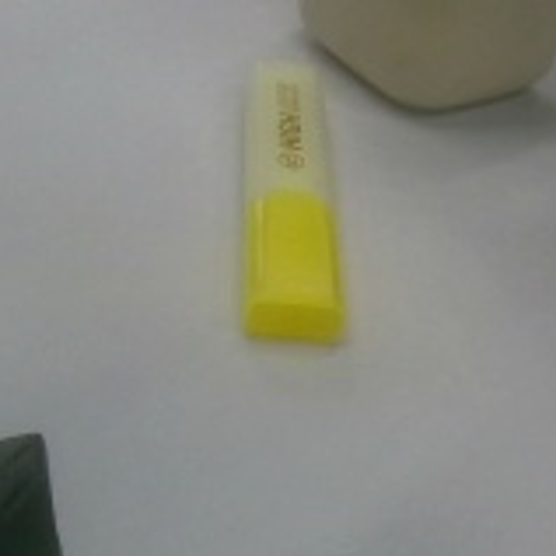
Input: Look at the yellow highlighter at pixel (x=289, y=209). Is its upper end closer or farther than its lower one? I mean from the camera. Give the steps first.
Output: Ends: upper (x=281, y=63); lower (x=296, y=343)
Axis, lower to upper (right, down, forward): (-0.02, -0.65, 0.76)
Result: Farther
